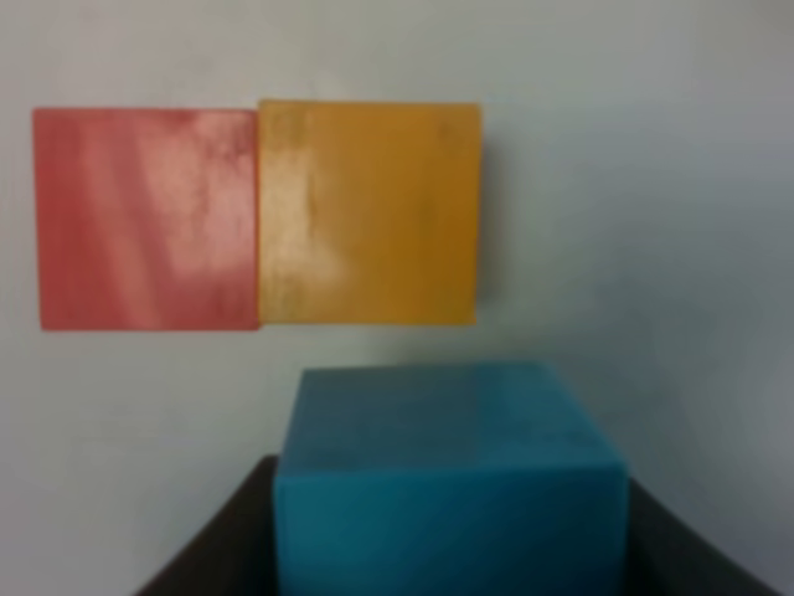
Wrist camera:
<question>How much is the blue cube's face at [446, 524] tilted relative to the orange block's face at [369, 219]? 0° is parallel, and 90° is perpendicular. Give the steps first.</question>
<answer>Normal (right, down, forward): [0.06, 0.13, -0.99]
Other normal: [0.03, 0.09, -1.00]
Result: 3°</answer>
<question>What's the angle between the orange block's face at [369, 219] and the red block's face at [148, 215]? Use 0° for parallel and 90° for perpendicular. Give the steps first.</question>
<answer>Normal (right, down, forward): [0.03, 0.09, -1.00]
Other normal: [0.01, 0.10, -1.00]
Result: 1°</answer>
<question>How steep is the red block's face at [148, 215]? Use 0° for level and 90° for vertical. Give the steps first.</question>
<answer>Normal (right, down, forward): [0.01, 0.10, -1.00]
Up: [0.01, 0.09, -1.00]
Result: 0°</answer>
